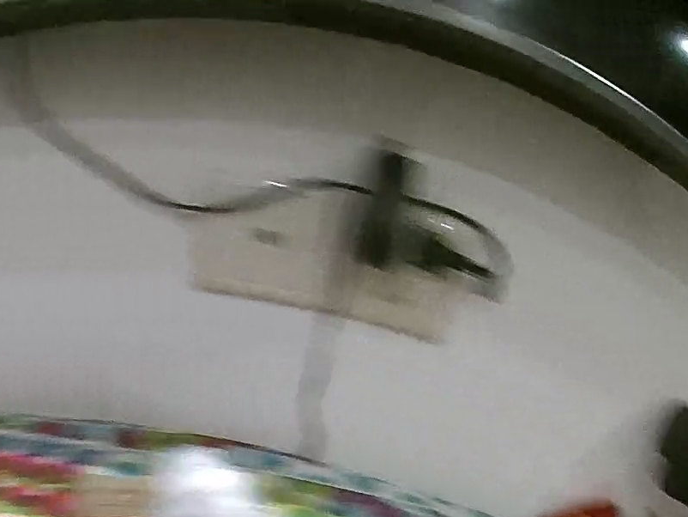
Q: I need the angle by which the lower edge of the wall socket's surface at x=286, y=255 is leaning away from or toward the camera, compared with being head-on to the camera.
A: Away from the camera by 6°.
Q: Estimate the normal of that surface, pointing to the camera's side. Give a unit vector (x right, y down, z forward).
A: x=0.05, y=0.10, z=-0.99
